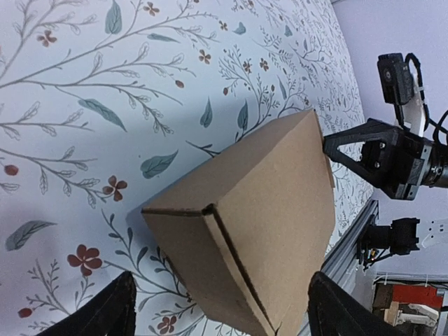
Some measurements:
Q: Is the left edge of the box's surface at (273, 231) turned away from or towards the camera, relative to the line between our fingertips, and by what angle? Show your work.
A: Normal (right, down, forward): x=0.78, y=-0.12, z=-0.61
Line between the fingertips: x=1.00, y=0.00, z=0.01
Result: Towards the camera by 51°.
